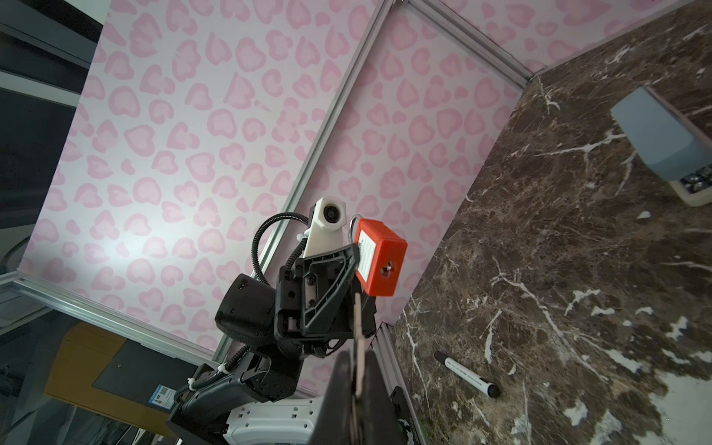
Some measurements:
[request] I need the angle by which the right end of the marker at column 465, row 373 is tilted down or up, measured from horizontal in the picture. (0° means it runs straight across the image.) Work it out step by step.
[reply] Ends: right column 500, row 396; left column 434, row 352
Result: down by 34°
